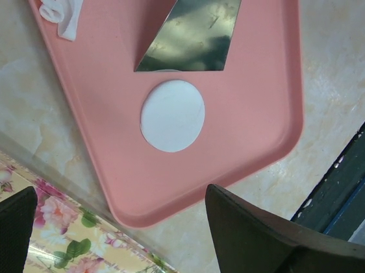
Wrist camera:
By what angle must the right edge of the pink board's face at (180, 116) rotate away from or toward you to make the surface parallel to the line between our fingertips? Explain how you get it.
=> Normal (right, down, forward): [0.52, 0.23, -0.83]
Line between the fingertips: [0.98, 0.01, 0.21]
Result: Turn it toward me by 20 degrees.
